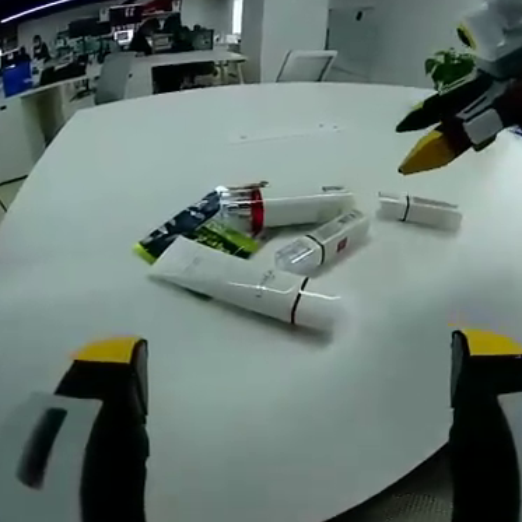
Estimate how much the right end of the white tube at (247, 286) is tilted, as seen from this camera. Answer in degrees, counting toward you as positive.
28
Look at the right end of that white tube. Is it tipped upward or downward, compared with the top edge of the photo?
down
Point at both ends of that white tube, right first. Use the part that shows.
(337, 316) and (159, 250)
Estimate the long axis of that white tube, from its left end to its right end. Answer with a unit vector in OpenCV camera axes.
(0.87, 0.28, -0.41)
